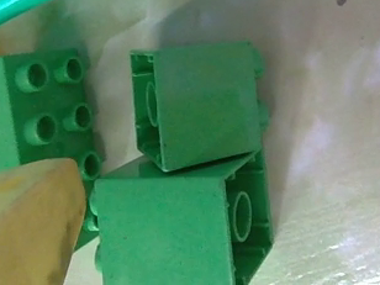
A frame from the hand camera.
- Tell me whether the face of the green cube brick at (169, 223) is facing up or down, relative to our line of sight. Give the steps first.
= Normal (right, down, forward): [-0.44, 0.23, -0.87]
Result: down
